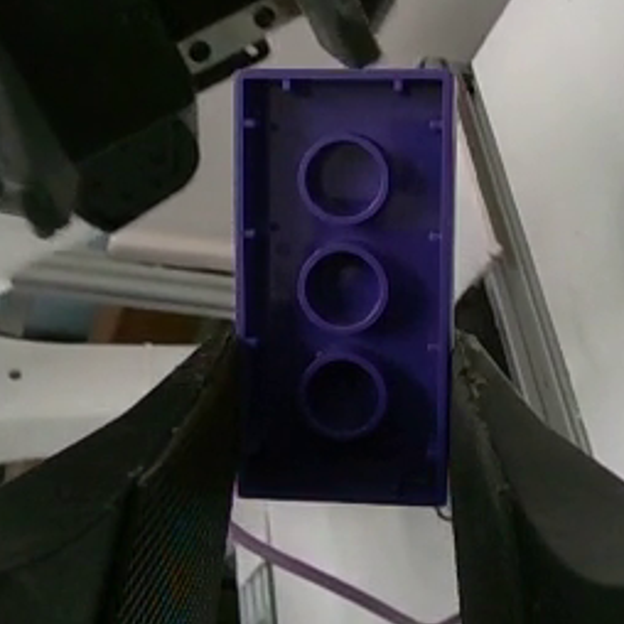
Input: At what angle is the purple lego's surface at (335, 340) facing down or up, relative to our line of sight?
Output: Down by 7°
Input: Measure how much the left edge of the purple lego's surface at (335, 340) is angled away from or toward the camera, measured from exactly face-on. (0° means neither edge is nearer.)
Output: Away by 7°
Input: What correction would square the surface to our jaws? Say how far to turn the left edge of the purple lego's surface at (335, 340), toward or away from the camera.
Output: Turn it toward the camera by 3°
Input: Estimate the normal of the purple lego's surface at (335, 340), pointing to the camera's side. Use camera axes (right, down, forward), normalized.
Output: (-0.14, 0.09, -0.99)
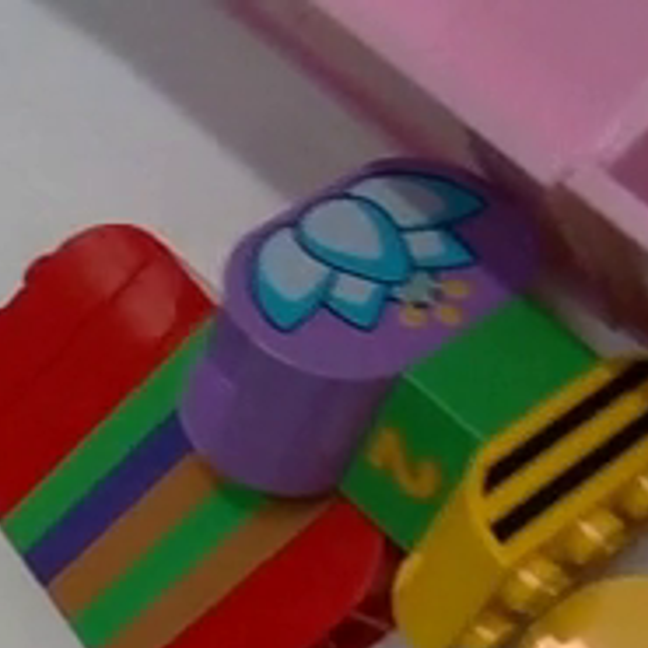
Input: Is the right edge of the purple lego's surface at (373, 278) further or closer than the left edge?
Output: Further
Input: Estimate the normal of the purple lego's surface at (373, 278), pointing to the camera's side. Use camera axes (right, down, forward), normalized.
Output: (0.27, -0.68, -0.68)
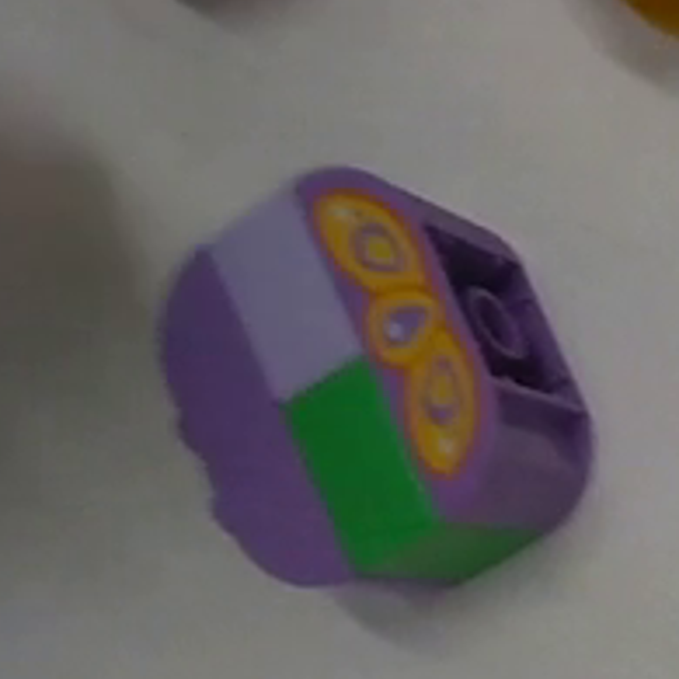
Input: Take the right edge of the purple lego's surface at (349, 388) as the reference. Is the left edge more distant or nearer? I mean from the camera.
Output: More distant
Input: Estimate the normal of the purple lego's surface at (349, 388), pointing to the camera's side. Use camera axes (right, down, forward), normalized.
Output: (-0.63, -0.15, -0.76)
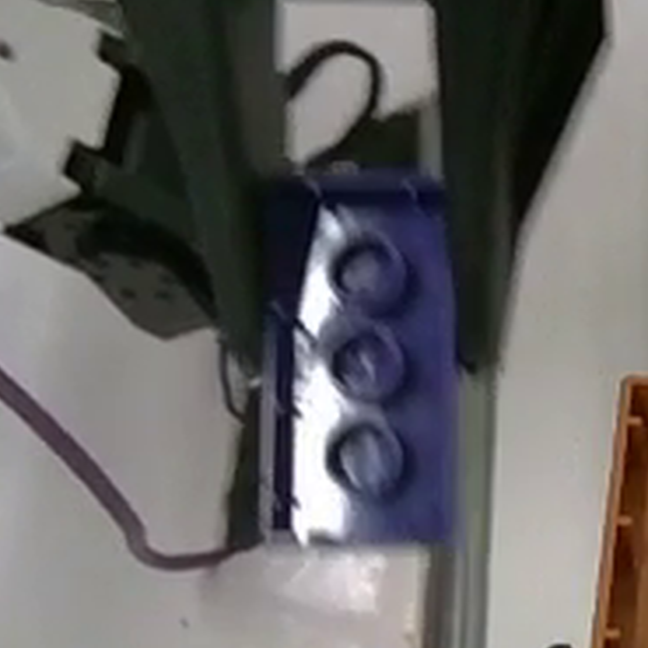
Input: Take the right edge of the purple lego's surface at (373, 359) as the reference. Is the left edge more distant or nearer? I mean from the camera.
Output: More distant
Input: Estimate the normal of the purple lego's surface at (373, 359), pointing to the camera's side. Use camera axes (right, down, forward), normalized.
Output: (-0.22, -0.25, -0.94)
